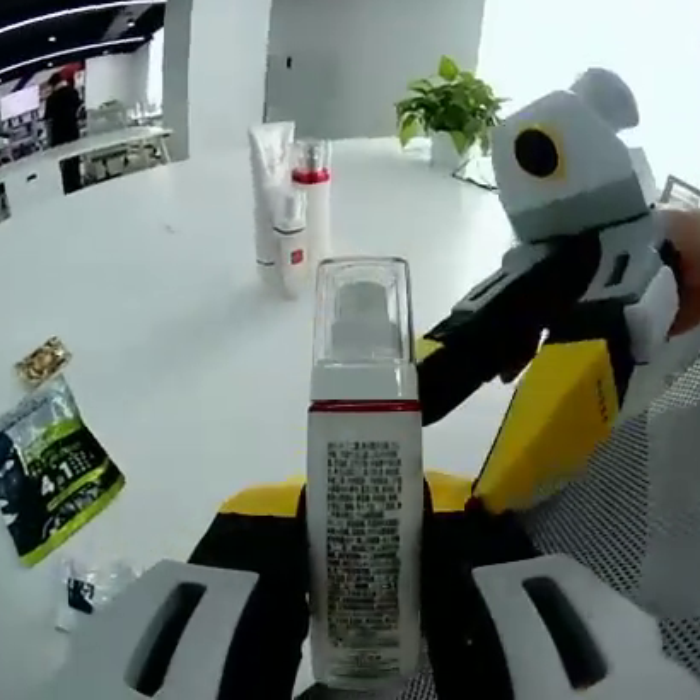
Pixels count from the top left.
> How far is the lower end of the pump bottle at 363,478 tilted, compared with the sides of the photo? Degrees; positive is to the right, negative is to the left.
0
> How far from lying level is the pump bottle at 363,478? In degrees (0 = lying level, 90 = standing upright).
36°
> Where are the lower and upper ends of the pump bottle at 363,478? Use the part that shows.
361,691 and 364,256
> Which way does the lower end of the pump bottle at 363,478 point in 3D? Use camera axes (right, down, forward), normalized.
x=-0.01, y=0.97, z=-0.22
